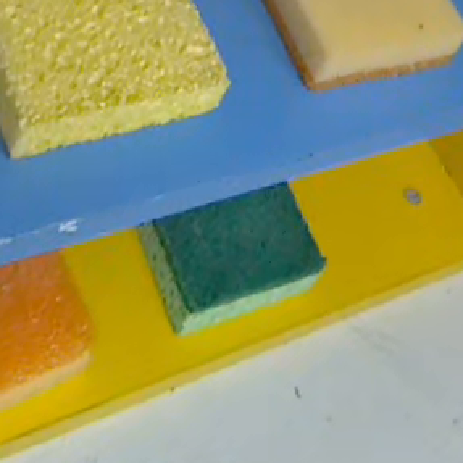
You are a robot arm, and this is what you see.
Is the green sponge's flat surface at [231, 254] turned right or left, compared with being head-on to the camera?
Right
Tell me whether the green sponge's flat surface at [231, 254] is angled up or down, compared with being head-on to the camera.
Up
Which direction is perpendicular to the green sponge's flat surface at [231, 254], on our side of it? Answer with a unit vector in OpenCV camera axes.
(0.36, -0.44, -0.82)
